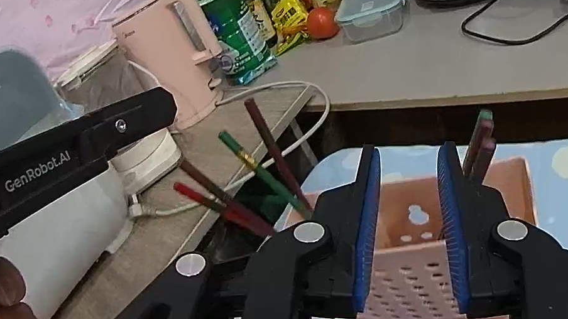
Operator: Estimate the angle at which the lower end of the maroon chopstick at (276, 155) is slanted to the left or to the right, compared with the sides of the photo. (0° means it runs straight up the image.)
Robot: 28 degrees to the right.
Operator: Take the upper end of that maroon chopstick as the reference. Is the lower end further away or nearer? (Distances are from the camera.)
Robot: Further away.
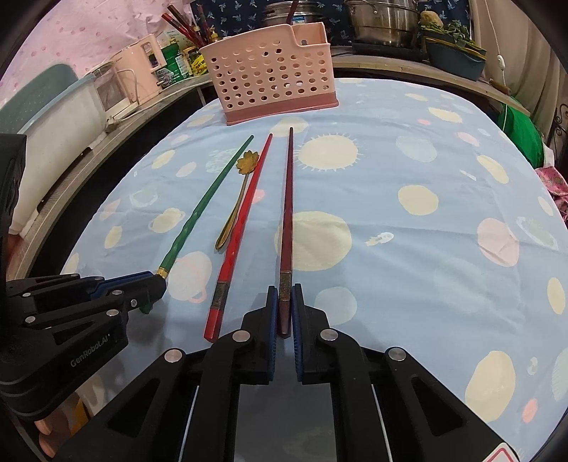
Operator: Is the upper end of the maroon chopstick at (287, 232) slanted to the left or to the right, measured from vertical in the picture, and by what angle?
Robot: 2 degrees to the right.
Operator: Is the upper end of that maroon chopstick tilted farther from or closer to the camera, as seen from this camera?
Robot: Farther from the camera.
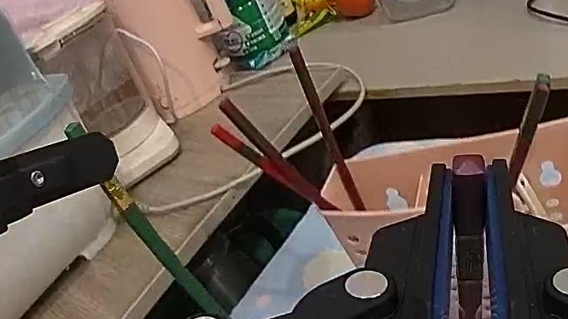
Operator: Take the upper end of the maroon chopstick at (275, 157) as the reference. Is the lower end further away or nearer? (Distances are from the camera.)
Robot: Further away.
